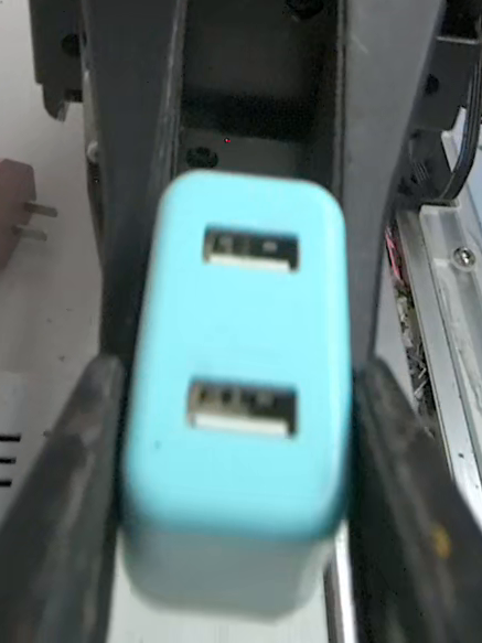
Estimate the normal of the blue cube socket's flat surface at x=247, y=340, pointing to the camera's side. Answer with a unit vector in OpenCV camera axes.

x=0.07, y=-0.31, z=-0.95

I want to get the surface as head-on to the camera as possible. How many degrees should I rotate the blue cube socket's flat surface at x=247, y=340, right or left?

Turn it left by 4 degrees

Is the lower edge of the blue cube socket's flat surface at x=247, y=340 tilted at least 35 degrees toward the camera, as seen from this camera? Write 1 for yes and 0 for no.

0

